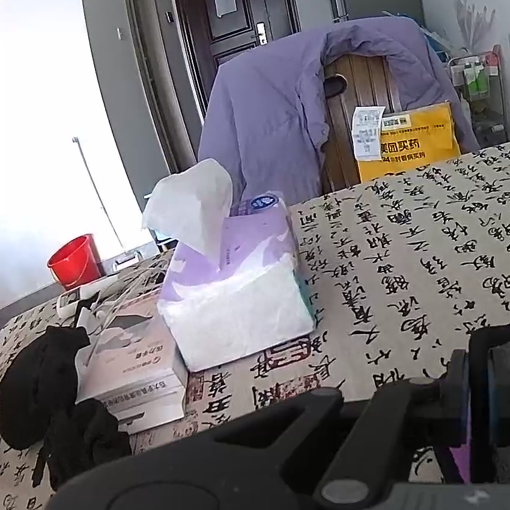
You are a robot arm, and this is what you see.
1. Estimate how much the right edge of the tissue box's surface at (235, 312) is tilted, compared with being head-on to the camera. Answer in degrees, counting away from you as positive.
-2
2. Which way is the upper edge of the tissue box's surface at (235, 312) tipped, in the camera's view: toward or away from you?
toward
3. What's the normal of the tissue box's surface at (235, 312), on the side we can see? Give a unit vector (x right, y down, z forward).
(-0.01, 0.42, -0.91)
